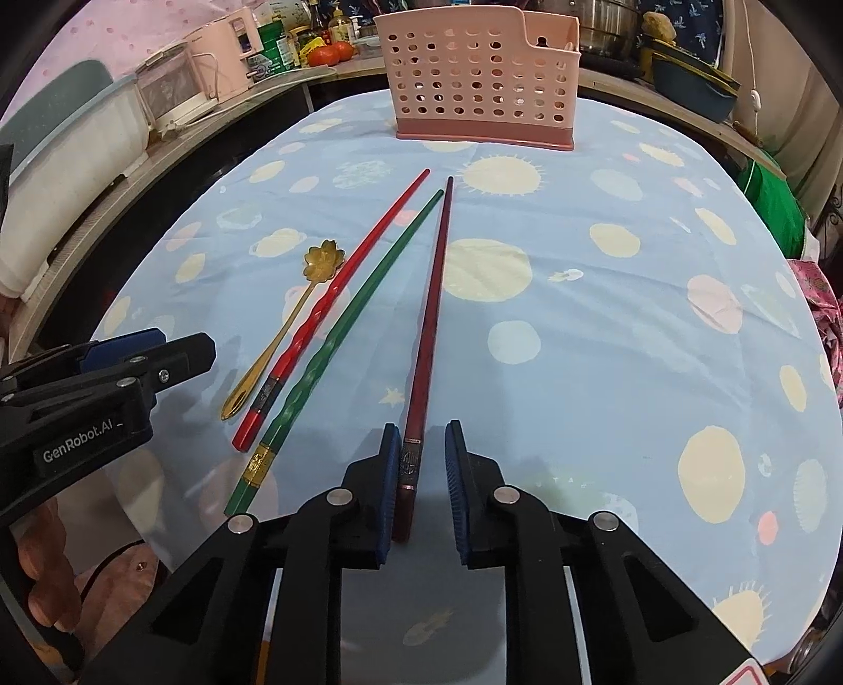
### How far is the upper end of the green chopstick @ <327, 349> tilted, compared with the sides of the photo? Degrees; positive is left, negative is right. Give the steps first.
Ends: upper <442, 190>; lower <231, 518>
Result: -33

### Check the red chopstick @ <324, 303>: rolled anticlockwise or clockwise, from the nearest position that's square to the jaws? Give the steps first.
Ends: upper <429, 169>; lower <237, 449>
Axis, lower to upper (right, down, forward): x=0.37, y=-0.79, z=0.48
Fingers: x=0.01, y=-0.22, z=0.98
Result: Clockwise.

